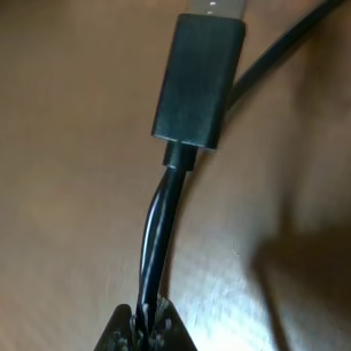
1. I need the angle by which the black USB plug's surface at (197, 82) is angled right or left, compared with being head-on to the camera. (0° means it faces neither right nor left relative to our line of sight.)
5° left.
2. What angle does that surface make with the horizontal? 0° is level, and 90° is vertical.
21°.
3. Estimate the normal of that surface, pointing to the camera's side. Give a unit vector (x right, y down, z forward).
[-0.14, 0.05, -0.99]
